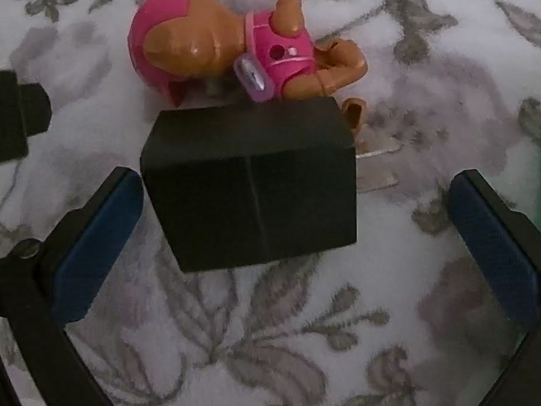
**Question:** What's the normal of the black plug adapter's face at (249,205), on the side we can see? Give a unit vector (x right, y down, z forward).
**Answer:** (0.09, 0.60, -0.80)

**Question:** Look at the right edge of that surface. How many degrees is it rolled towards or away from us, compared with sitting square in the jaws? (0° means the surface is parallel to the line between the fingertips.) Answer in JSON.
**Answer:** {"direction": "away", "degrees": 8}

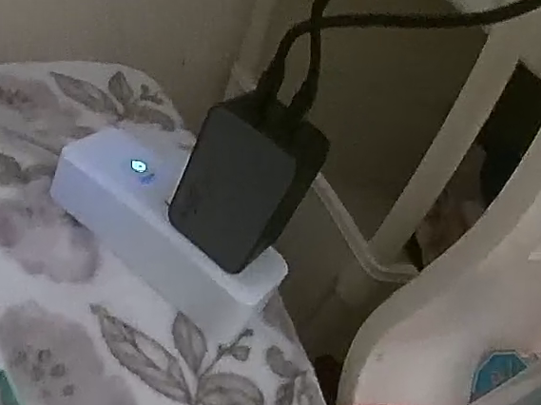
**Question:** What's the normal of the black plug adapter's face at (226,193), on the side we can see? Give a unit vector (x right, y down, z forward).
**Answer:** (-0.43, 0.34, -0.84)

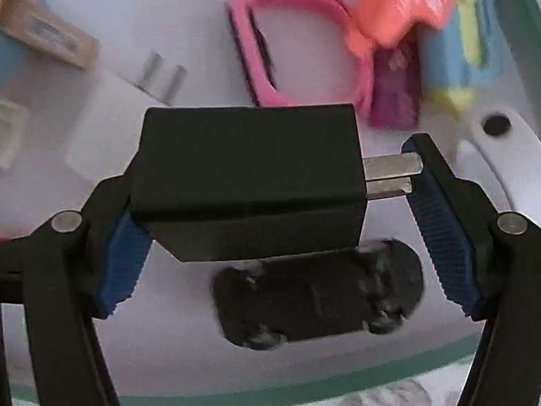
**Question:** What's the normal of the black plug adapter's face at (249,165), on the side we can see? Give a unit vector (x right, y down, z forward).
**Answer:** (-0.06, -0.35, -0.93)

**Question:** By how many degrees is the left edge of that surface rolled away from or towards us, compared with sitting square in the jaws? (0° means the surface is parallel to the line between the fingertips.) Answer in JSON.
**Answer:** {"direction": "away", "degrees": 2}

